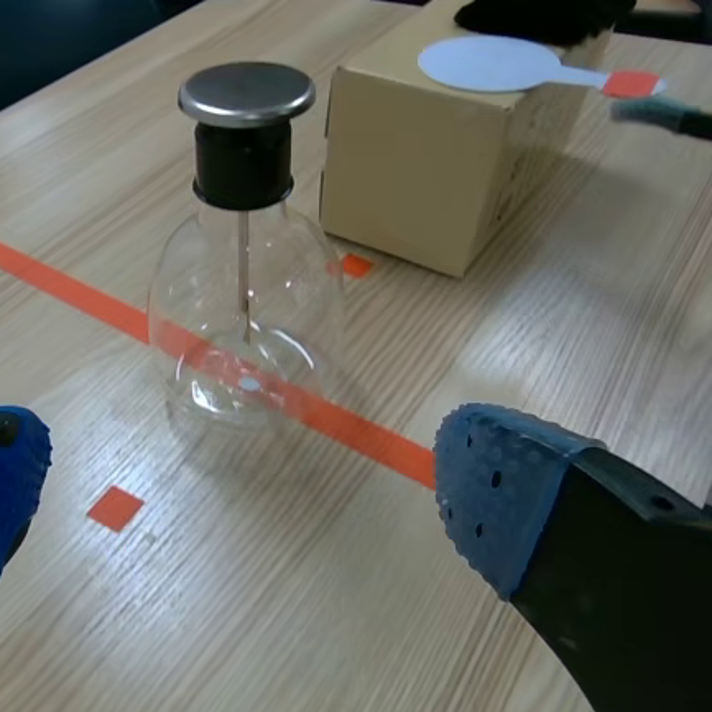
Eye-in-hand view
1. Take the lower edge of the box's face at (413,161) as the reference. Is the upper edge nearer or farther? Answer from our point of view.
nearer
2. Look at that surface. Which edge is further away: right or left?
left
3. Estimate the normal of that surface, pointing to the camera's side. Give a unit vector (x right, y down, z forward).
x=-0.47, y=0.58, z=-0.66
